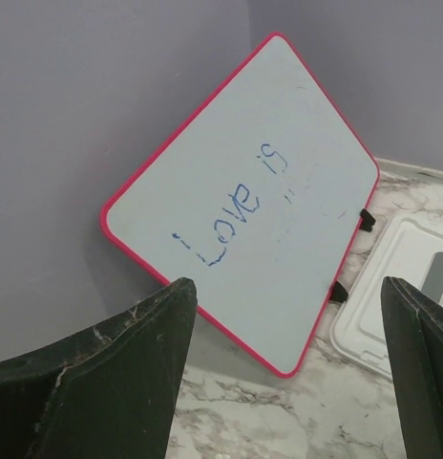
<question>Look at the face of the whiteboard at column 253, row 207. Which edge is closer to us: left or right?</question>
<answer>left</answer>
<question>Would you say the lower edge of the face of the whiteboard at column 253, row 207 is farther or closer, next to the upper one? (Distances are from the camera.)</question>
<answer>closer</answer>
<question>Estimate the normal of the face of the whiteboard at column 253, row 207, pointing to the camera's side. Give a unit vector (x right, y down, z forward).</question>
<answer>(0.56, -0.18, -0.81)</answer>
